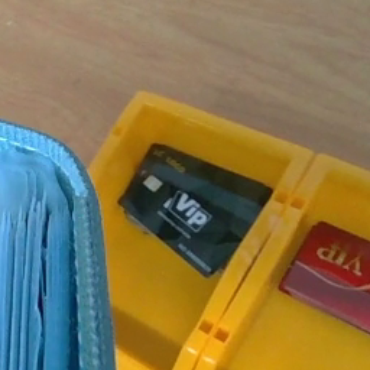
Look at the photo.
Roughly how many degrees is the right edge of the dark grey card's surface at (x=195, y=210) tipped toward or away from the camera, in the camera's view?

Toward by 3°

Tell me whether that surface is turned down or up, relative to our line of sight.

Up

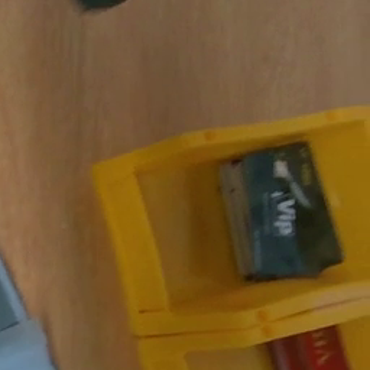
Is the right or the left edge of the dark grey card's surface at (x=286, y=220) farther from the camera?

Right

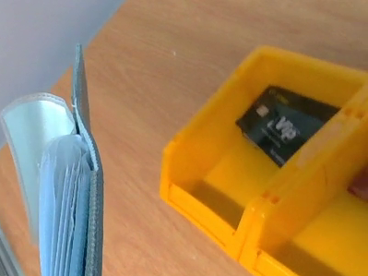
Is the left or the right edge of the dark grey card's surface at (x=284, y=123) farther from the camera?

Left

